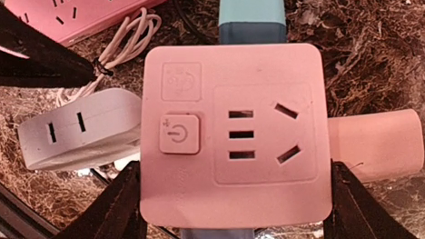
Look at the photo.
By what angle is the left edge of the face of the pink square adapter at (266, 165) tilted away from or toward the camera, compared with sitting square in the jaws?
1° toward
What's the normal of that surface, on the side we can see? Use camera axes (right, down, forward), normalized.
[-0.07, -0.12, -0.99]
